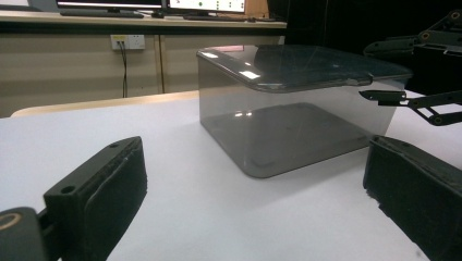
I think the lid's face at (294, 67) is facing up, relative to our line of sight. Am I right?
yes
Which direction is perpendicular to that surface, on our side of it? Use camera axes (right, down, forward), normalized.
[0.06, -0.86, -0.50]
